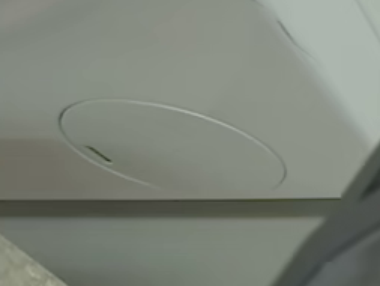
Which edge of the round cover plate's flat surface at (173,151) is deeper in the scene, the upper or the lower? Lower.
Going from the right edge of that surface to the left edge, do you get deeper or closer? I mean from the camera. Deeper.
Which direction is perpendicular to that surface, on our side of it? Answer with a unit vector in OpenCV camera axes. (-0.28, 0.87, -0.42)
